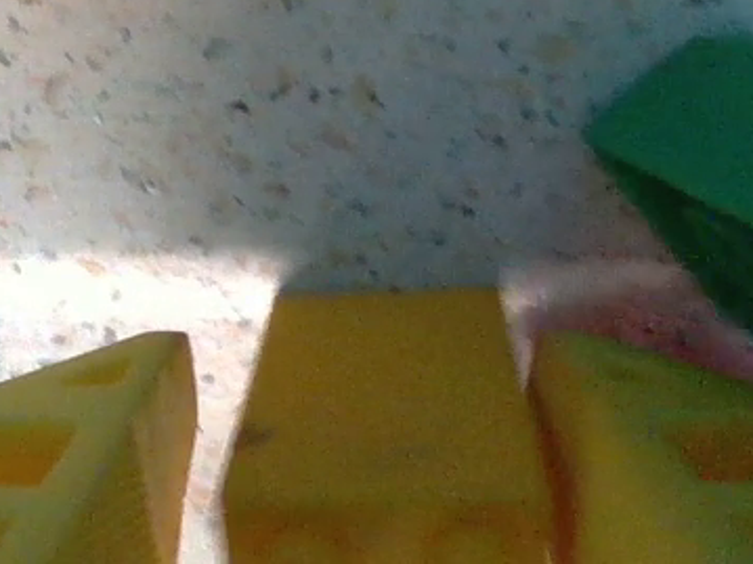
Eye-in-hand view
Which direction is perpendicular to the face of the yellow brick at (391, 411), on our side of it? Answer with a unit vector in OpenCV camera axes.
[-0.04, -0.91, -0.41]
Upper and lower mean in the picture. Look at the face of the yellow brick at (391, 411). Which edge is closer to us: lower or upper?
lower
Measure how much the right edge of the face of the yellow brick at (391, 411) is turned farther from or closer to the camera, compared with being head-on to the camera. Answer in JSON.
{"direction": "closer", "degrees": 4}
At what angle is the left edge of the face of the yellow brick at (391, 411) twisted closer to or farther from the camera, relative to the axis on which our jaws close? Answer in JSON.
{"direction": "farther", "degrees": 2}
